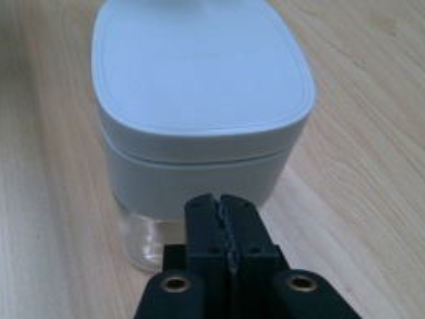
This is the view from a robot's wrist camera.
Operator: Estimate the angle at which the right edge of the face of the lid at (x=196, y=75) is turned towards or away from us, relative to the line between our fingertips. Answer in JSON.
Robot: {"direction": "away", "degrees": 3}
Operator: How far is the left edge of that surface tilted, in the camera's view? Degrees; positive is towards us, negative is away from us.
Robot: 7
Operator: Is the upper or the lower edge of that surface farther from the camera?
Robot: Upper.
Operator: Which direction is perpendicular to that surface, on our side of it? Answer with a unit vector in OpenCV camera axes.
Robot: (0.12, -0.57, -0.81)
